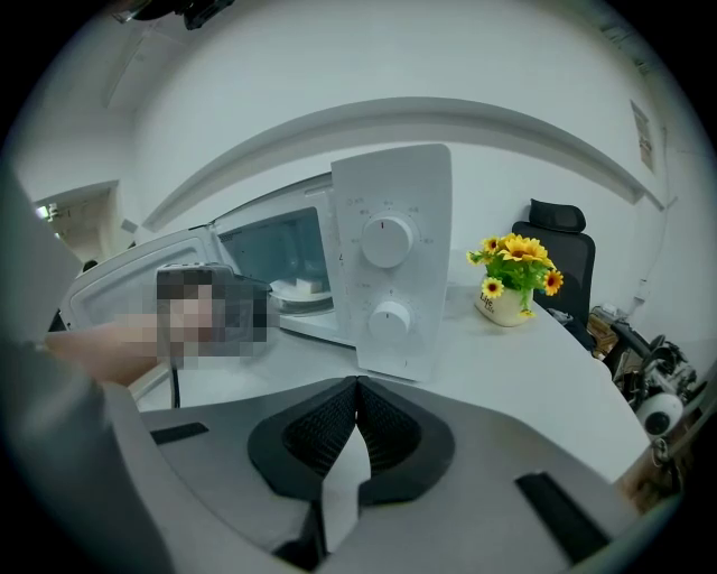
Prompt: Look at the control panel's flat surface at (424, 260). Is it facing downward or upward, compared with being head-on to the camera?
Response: down

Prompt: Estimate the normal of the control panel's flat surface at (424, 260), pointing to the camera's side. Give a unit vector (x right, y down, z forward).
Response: [-0.40, 0.41, -0.82]

